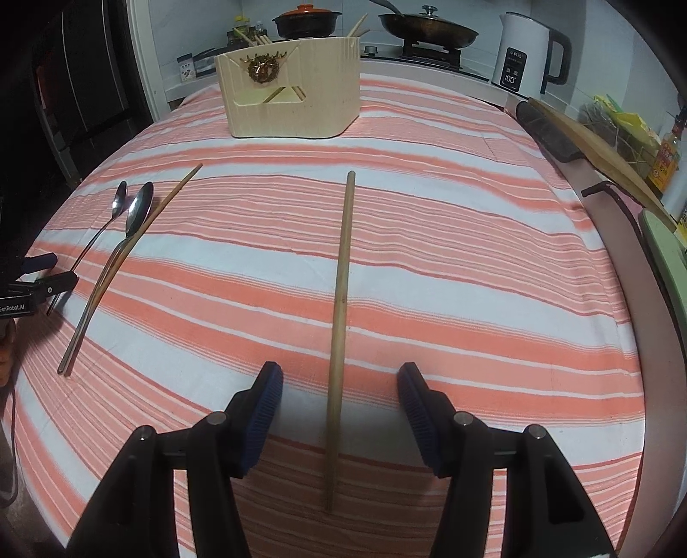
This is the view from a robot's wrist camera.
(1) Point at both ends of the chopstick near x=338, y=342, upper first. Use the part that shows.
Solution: x=349, y=170 and x=326, y=512
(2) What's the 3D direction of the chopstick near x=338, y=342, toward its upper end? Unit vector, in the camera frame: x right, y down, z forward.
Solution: [0.05, -0.81, 0.59]
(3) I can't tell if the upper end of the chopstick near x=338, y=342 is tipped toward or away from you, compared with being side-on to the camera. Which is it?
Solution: Away.
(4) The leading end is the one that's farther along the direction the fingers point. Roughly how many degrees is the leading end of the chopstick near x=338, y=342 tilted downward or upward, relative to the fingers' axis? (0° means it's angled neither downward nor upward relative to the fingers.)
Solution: Up by 43 degrees.
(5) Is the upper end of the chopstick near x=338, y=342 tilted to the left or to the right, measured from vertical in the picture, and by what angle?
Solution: Right by 4 degrees.
